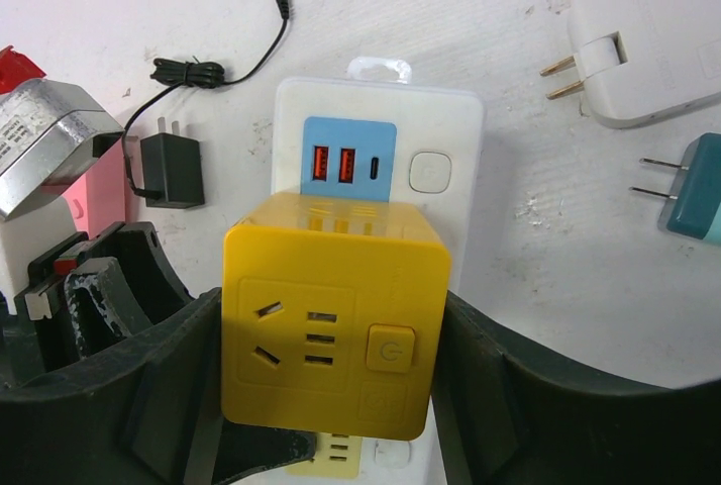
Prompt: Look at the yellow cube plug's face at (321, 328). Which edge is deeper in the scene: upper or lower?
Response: the lower edge

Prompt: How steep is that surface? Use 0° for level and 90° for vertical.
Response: 26 degrees

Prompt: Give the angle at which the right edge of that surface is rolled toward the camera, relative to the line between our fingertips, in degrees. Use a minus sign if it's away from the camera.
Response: 5

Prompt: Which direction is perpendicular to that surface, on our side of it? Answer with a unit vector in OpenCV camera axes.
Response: x=-0.03, y=0.22, z=-0.97

